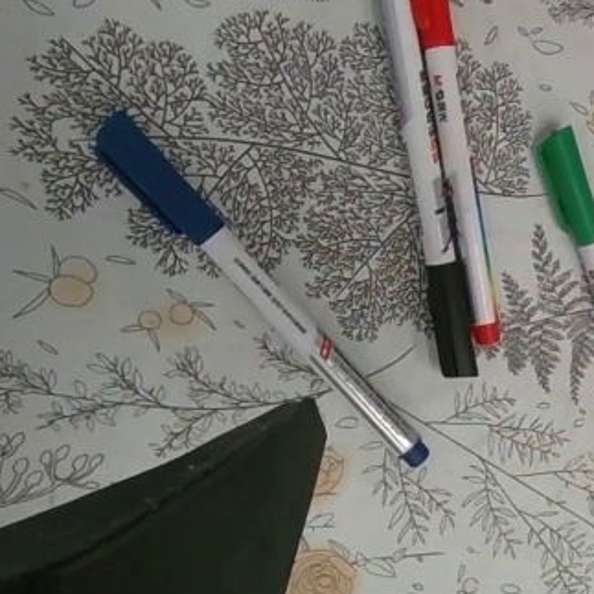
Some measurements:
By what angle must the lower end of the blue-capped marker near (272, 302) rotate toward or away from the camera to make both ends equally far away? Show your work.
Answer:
Ends: lower (423, 461); upper (102, 122)
Axis, upper to lower (right, down, forward): x=0.66, y=0.74, z=0.12
Result: Turn it toward the camera by 7°
